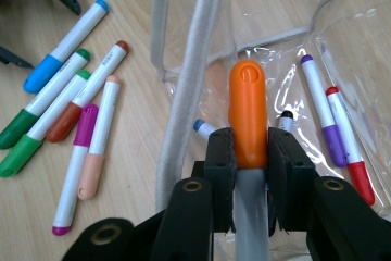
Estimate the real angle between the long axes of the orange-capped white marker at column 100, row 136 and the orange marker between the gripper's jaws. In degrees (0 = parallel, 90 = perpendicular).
9°
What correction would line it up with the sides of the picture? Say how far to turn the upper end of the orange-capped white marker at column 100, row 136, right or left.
Turn it 14° left
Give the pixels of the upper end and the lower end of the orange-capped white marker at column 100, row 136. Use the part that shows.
column 115, row 76 and column 85, row 199
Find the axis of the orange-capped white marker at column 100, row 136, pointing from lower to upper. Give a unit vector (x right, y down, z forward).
[0.15, -0.97, 0.19]
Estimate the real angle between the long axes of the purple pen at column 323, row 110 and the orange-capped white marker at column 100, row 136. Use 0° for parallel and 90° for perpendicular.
21°
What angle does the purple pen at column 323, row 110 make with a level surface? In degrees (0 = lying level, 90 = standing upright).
0°
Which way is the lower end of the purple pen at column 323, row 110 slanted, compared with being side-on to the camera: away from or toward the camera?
Toward the camera
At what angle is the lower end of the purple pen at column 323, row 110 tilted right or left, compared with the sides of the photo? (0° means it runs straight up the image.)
18° right
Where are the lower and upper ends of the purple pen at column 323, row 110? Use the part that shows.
column 342, row 167 and column 305, row 55
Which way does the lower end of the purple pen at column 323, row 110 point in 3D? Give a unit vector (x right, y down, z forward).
[0.21, 0.95, -0.21]
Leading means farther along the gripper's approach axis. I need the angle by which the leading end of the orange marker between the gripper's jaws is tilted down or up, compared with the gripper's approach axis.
59° up
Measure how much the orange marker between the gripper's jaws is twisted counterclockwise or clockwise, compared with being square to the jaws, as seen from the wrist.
3° counterclockwise
